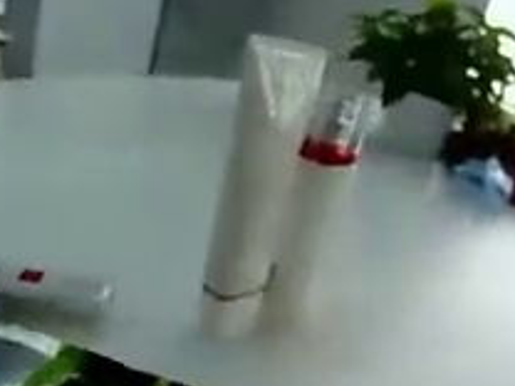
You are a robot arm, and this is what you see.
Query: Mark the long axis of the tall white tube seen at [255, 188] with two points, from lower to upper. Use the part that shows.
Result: [222, 336] and [290, 41]
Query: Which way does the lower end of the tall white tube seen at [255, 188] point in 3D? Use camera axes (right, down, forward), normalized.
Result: x=-0.21, y=0.93, z=0.31
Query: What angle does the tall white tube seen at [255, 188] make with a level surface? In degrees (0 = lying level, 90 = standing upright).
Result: 88°
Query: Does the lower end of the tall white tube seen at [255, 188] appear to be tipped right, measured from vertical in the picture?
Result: no
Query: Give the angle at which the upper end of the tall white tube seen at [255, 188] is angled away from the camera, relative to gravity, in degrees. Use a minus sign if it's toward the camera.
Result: 1
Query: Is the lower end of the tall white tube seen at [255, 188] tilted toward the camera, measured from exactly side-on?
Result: no
